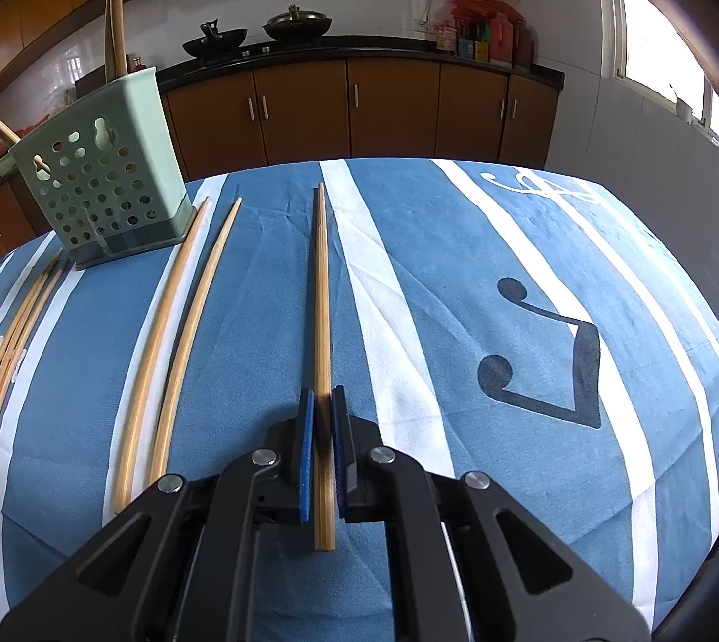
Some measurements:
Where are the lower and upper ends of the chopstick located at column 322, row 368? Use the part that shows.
column 324, row 550 and column 321, row 183

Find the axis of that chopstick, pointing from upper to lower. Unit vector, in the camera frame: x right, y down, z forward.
x=0.09, y=0.75, z=-0.65

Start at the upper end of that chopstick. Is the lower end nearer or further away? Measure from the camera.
nearer

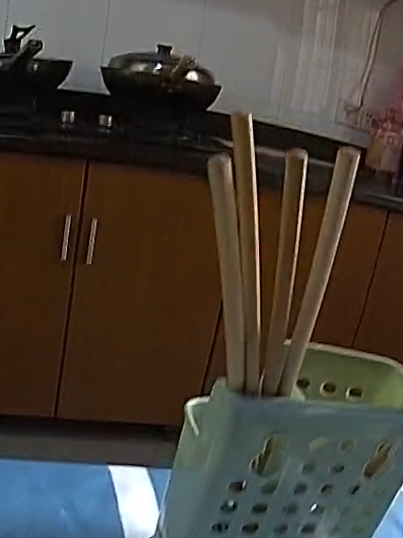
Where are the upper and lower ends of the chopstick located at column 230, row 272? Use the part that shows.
column 221, row 153 and column 234, row 391

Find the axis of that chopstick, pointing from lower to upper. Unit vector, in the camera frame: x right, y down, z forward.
x=-0.07, y=-0.76, z=-0.65

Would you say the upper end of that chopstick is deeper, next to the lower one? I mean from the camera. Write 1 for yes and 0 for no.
0

